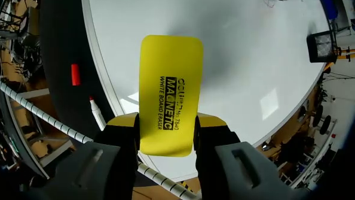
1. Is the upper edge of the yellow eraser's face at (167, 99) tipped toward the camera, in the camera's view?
yes
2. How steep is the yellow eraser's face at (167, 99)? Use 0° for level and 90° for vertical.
1°
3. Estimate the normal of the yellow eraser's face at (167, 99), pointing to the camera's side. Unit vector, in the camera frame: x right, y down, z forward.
x=0.08, y=0.27, z=-0.96
